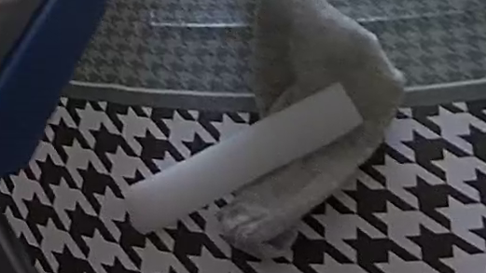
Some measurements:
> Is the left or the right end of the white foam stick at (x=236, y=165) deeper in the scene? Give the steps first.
Ends: left (x=116, y=219); right (x=352, y=100)
Axis, right to left (right, down, forward): x=-0.86, y=0.50, z=0.14
Result: Left
